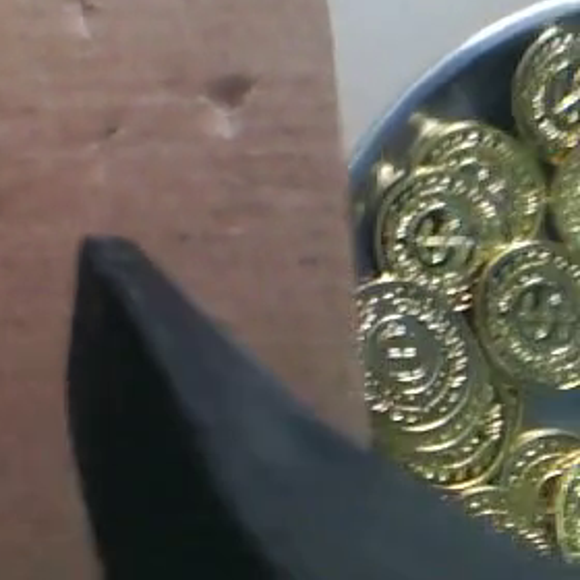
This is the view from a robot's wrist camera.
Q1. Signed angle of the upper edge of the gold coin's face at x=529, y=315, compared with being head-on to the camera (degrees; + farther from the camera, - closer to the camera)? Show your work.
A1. Normal (right, down, forward): x=0.31, y=0.00, z=-0.95
Result: 0

